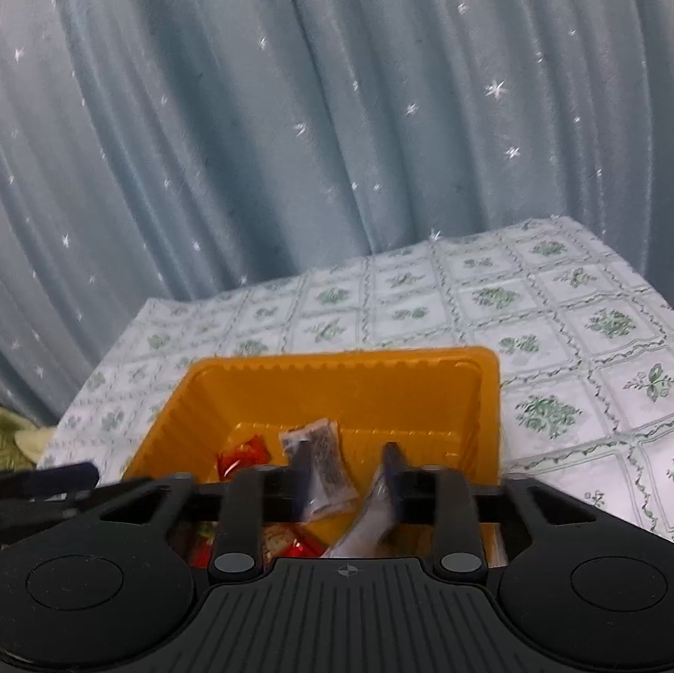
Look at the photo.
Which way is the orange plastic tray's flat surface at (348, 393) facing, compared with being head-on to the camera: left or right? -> left
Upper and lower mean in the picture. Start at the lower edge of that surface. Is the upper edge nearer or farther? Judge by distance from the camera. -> nearer
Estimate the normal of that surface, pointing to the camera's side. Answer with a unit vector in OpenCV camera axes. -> x=-0.35, y=0.46, z=-0.82
